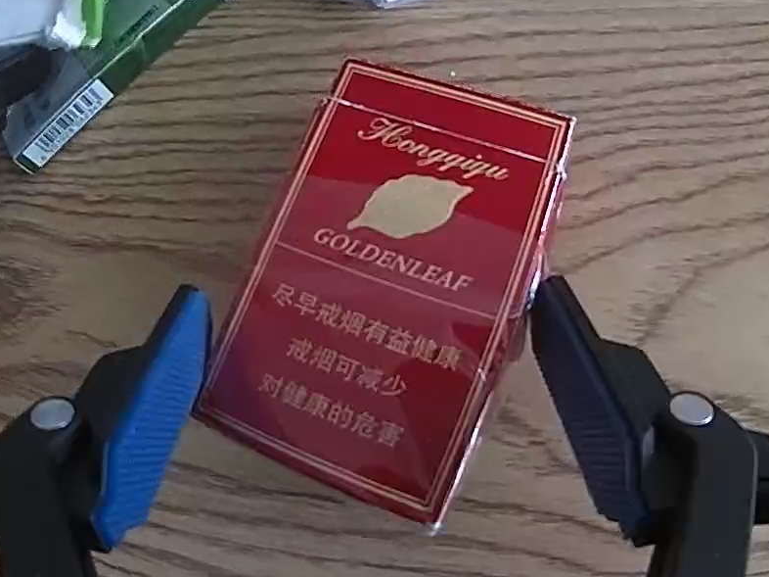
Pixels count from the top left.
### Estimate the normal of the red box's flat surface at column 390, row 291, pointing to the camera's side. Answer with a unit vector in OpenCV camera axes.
[-0.15, -0.23, -0.96]

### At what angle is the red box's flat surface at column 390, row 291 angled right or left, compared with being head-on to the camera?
Left by 9 degrees

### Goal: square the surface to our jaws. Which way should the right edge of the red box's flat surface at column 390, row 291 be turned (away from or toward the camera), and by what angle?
Turn it away from the camera by 10 degrees

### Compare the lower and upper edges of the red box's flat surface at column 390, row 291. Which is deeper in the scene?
Upper

